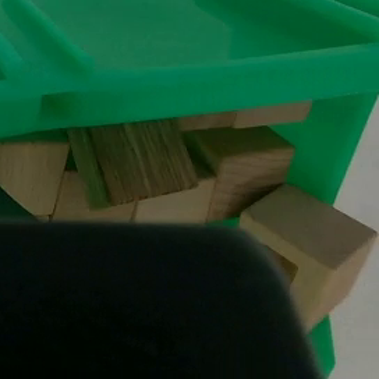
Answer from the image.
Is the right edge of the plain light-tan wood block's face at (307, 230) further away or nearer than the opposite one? Further away.
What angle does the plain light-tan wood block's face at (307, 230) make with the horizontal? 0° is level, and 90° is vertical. 74 deg.
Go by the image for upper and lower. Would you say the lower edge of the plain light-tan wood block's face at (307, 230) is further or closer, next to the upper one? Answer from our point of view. Closer.
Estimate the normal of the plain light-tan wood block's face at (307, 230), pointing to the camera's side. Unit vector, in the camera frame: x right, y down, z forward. (0.30, -0.68, -0.67)
